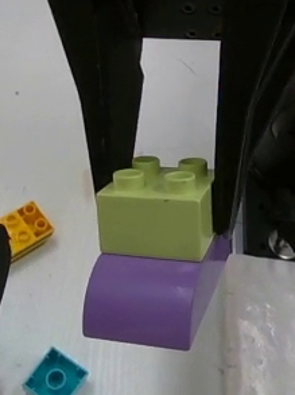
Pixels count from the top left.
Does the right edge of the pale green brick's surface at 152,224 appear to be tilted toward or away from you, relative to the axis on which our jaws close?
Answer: toward
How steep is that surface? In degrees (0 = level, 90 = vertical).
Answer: 58 degrees
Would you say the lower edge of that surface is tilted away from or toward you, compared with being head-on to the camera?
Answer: away
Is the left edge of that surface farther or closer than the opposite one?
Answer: farther
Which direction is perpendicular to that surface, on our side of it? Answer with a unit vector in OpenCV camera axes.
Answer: x=-0.32, y=0.34, z=-0.88
